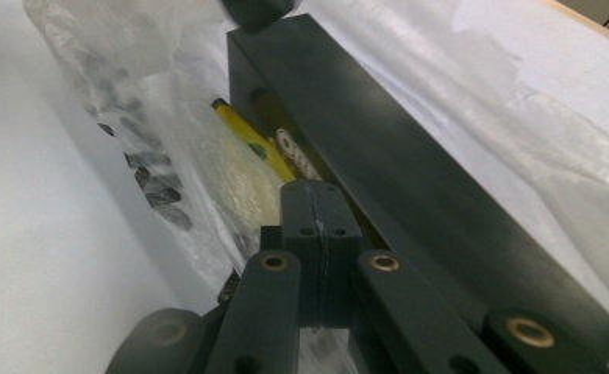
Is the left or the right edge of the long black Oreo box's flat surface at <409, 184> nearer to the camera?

Left.

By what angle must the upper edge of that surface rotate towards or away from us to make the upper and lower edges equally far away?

Turn it 36 degrees towards us.

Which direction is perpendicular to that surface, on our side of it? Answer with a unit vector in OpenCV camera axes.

x=0.11, y=-0.54, z=-0.83

